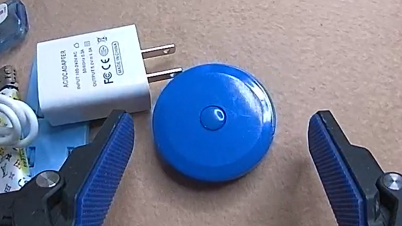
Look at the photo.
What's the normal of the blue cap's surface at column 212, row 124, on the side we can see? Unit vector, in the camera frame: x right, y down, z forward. x=-0.11, y=-0.27, z=-0.96
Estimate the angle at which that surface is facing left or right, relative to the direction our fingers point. 5 deg left
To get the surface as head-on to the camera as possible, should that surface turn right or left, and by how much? Turn it 4 deg right
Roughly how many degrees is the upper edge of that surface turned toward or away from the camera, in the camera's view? 14 deg away
